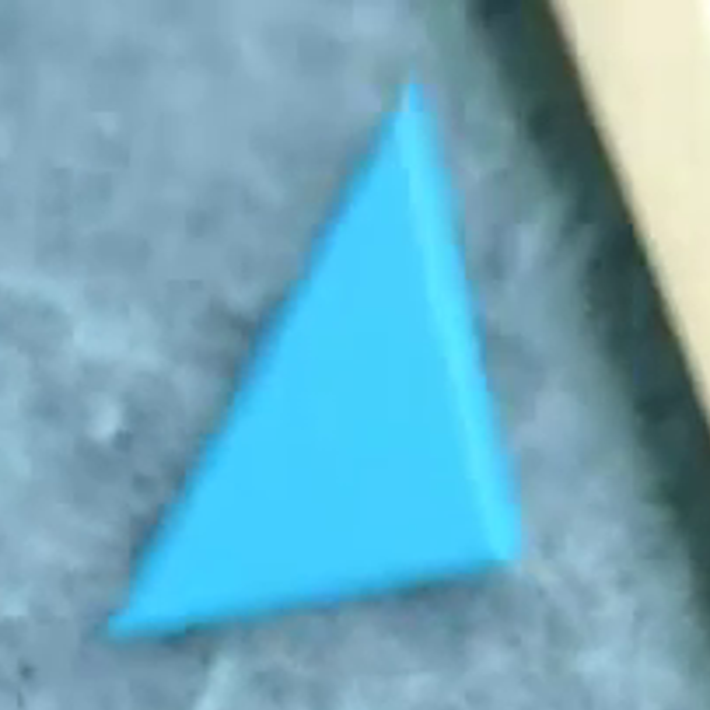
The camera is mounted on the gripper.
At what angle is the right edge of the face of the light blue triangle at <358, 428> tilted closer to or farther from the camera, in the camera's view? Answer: Closer by 9°.
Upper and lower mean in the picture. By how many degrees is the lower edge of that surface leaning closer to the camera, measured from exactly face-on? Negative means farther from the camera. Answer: -5
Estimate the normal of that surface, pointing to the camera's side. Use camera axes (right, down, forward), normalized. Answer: [-0.16, 0.05, -0.99]
